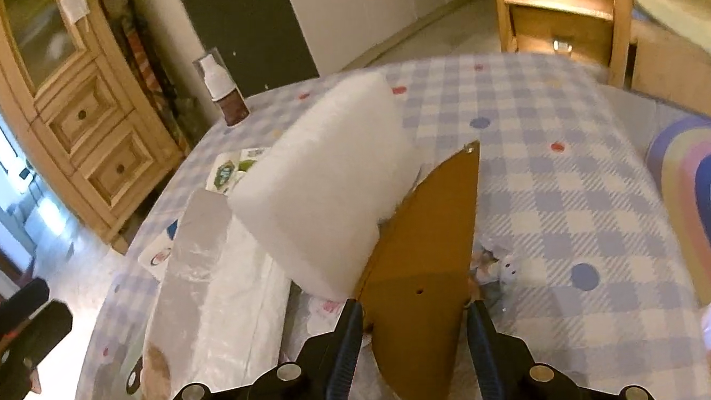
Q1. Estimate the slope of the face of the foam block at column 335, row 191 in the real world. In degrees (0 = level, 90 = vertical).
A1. 77°

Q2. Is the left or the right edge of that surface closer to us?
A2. left

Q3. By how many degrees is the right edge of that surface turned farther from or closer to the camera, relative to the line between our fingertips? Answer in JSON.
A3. {"direction": "farther", "degrees": 57}

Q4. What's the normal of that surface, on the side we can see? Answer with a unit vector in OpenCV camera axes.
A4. [0.73, 0.00, -0.68]

